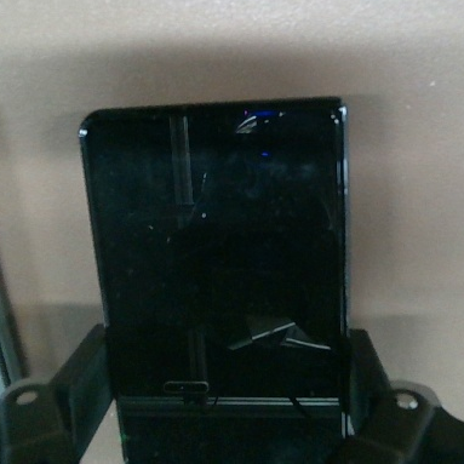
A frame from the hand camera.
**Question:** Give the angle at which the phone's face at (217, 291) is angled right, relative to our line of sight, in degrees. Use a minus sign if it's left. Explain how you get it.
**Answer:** Normal (right, down, forward): x=-0.13, y=0.33, z=-0.94
Result: -10

